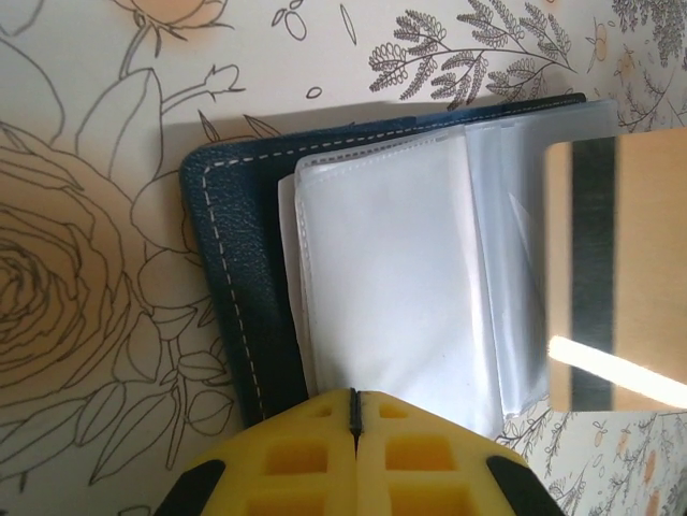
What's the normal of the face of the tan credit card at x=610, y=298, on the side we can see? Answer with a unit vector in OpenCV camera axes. [-0.31, 0.26, -0.91]
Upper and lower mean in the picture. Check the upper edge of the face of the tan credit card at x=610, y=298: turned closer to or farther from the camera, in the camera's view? closer to the camera
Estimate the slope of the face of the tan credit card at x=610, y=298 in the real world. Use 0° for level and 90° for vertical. 57°
